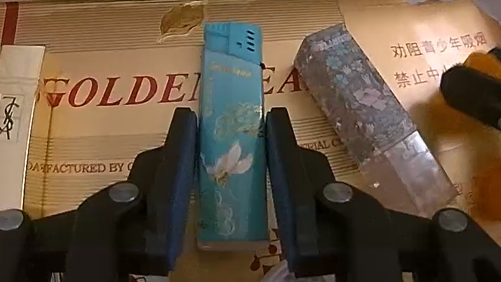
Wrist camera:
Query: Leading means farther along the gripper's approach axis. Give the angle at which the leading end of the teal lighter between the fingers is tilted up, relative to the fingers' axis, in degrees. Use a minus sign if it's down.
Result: 37
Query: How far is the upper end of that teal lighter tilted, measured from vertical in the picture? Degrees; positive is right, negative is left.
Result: 1
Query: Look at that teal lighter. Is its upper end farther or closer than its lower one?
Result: farther
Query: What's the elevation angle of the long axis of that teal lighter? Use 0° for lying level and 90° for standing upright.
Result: 3 degrees
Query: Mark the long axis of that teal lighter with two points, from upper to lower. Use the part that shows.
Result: (233, 22) and (230, 249)
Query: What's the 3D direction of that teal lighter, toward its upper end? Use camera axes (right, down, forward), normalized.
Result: [-0.01, -0.94, 0.34]
